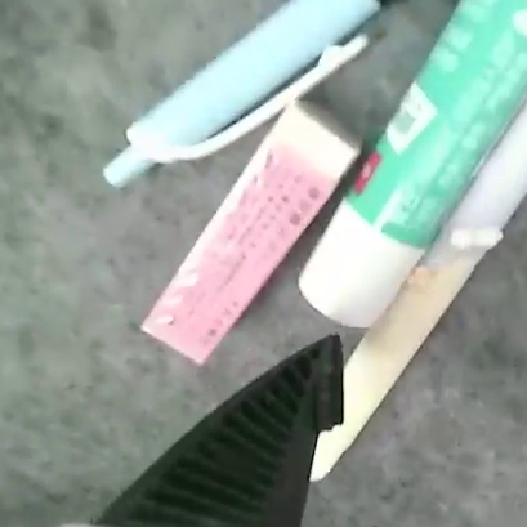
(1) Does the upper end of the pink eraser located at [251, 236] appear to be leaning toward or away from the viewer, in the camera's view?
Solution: Toward
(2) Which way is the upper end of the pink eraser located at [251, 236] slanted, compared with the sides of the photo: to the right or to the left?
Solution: Right
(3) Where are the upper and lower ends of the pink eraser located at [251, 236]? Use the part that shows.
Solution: [324, 126] and [175, 351]
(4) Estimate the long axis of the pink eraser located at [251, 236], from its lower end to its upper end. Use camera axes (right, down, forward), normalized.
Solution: [0.51, -0.77, -0.39]
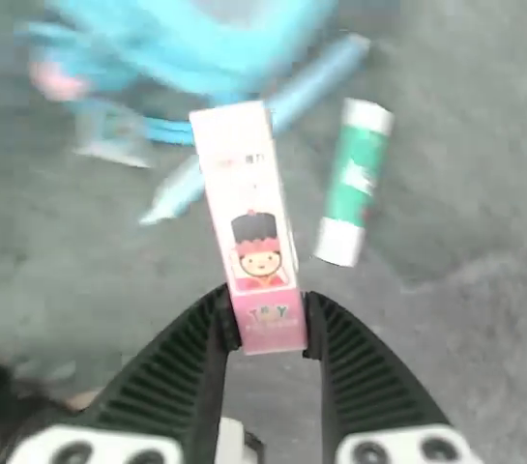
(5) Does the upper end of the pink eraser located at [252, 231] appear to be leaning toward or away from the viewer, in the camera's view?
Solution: Toward
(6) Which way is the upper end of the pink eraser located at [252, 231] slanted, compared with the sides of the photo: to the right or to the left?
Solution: Left
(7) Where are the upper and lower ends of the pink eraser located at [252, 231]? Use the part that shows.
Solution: [224, 106] and [280, 354]
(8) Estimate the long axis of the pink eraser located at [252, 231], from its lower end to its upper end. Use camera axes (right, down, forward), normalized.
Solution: [-0.20, -0.93, -0.31]
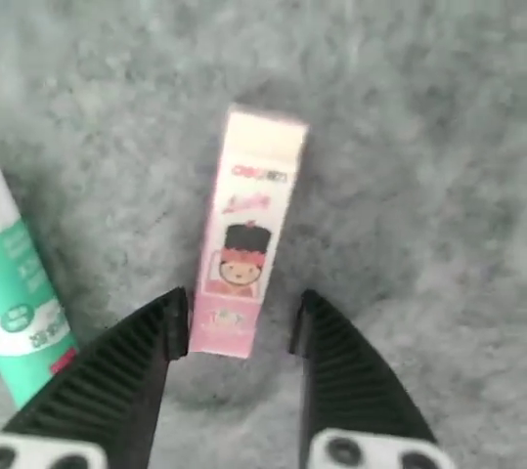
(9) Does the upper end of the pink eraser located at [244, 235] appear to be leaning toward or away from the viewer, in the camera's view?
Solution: Toward
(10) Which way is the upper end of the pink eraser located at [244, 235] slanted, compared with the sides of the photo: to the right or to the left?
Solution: Right
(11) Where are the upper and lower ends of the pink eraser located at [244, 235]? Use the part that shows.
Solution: [269, 112] and [220, 358]
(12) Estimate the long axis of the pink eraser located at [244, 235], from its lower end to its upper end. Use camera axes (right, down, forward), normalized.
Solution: [0.19, -0.83, -0.52]
